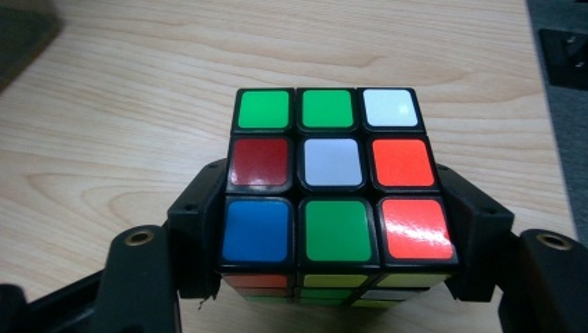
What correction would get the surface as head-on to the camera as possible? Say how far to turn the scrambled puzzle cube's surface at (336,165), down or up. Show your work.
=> Normal (right, down, forward): x=-0.03, y=-0.48, z=-0.88
Result: Turn it 29 deg down
